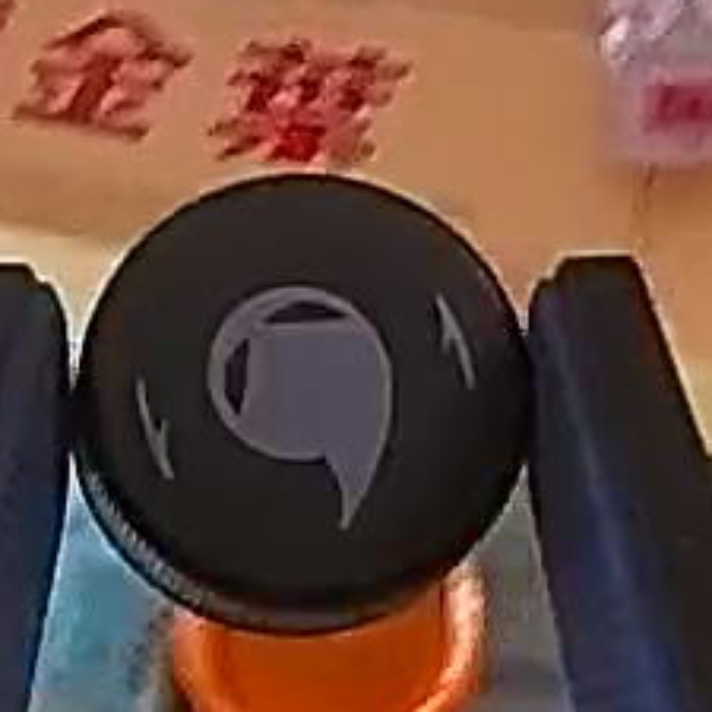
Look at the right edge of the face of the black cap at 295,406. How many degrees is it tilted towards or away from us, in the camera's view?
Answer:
6 deg towards us
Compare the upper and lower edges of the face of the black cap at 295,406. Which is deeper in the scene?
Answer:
the upper edge
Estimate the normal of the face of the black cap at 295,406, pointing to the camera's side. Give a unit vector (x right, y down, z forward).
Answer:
[-0.07, -0.24, -0.97]
